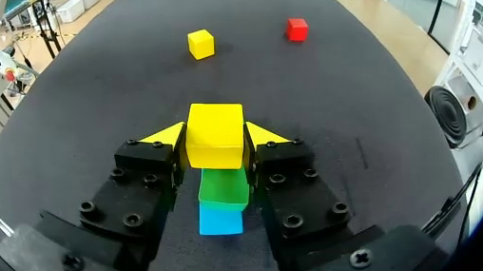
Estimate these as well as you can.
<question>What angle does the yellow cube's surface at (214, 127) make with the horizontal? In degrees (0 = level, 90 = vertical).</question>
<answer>10 degrees</answer>
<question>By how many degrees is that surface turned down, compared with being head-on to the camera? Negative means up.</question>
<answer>-44</answer>
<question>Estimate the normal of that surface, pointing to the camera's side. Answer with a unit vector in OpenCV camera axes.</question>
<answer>[0.04, -0.66, -0.75]</answer>
